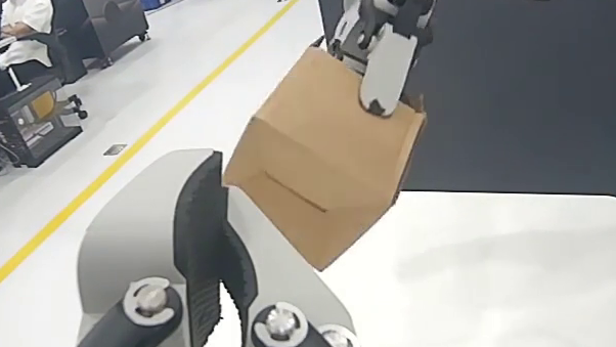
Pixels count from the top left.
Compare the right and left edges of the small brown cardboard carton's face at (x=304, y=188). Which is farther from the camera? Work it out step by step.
Normal (right, down, forward): (-0.34, 0.60, -0.73)
Result: left
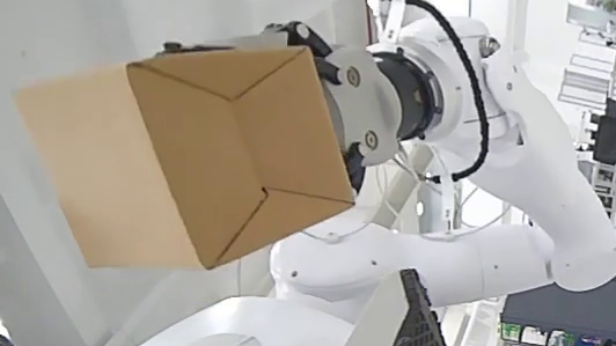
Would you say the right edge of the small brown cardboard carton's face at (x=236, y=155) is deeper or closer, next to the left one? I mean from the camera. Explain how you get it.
Normal (right, down, forward): (0.66, -0.04, -0.75)
Result: deeper
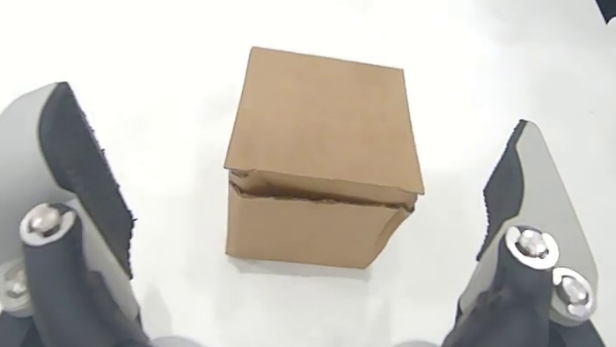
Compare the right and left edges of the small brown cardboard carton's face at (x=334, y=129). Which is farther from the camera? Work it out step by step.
Normal (right, down, forward): (0.17, -0.52, -0.84)
Result: right
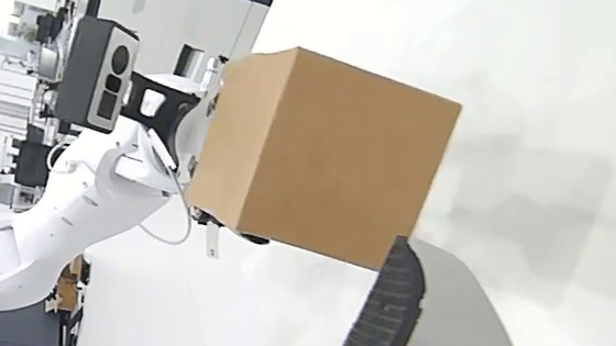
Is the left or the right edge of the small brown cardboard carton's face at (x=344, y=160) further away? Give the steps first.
Normal (right, down, forward): (0.32, 0.14, -0.94)
Result: right
